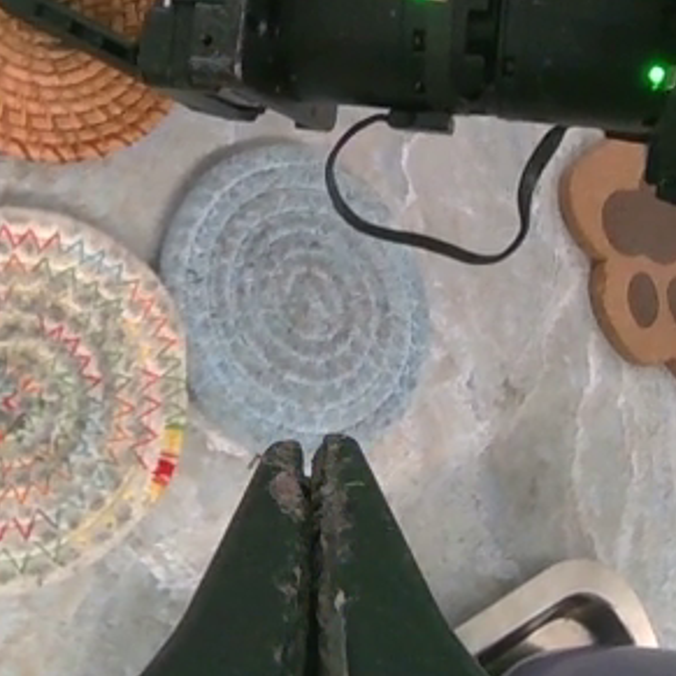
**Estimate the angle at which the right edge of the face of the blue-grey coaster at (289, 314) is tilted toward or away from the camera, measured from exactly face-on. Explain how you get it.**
Normal (right, down, forward): (0.52, -0.16, -0.84)
Result: Away by 29°

